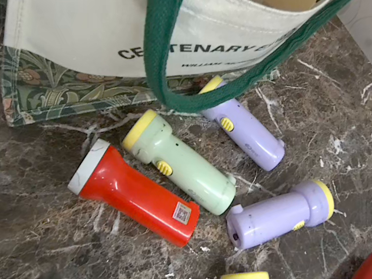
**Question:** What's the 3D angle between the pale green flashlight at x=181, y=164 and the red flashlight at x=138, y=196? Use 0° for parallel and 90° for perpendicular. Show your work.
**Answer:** Ends: right x=228, y=206; left x=135, y=123
Axis, left to right (right, down, forward): (0.76, 0.64, 0.11)
Other ends: right x=193, y=231; left x=82, y=160
Other axis, left to right: (0.81, 0.55, 0.20)
Result: 8°

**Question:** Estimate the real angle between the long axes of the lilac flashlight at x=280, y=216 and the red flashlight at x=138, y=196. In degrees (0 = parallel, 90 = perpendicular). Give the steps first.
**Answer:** Ends: left x=228, y=235; right x=332, y=196
Axis, right to left (right, down, forward): (-0.92, 0.18, -0.35)
Other ends: right x=193, y=231; left x=82, y=160
Other axis, left to right: (0.81, 0.55, 0.20)
Result: 44°

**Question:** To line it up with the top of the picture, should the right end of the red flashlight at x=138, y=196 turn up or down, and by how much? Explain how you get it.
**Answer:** Ends: right x=193, y=231; left x=82, y=160
Result: turn it up by 33°

